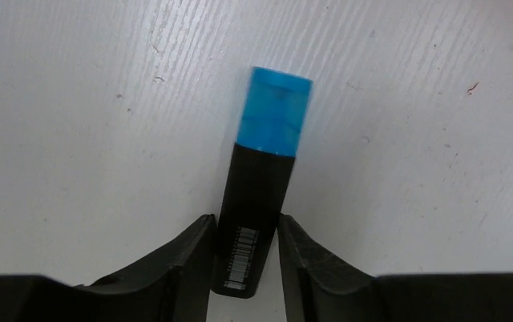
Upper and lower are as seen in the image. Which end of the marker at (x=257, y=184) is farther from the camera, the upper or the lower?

Lower

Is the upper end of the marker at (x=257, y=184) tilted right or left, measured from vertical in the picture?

Right

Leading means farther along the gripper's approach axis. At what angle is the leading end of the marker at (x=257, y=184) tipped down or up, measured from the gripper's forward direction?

Up by 55°

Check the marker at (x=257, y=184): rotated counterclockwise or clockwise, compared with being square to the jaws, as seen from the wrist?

Clockwise

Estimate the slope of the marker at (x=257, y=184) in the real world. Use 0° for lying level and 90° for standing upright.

1°

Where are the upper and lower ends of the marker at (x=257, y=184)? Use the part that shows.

(x=283, y=73) and (x=231, y=296)

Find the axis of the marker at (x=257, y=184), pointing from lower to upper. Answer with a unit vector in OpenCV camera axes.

x=0.22, y=-0.96, z=-0.19

